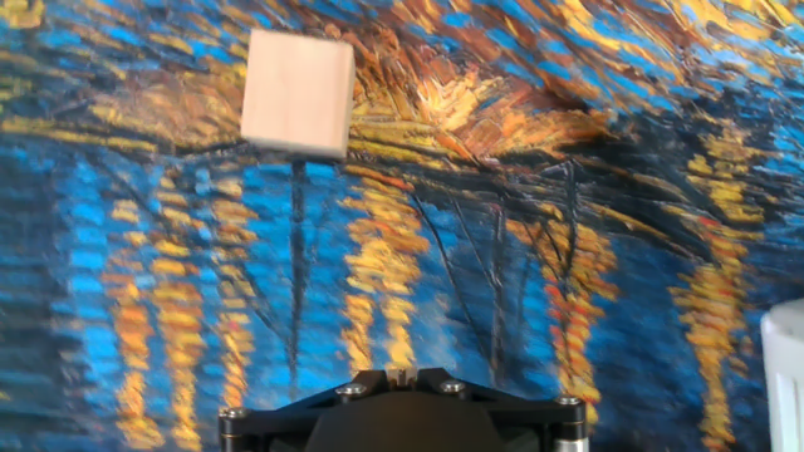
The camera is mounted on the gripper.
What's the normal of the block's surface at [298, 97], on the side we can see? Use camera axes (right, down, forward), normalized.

[0.06, 0.03, -1.00]

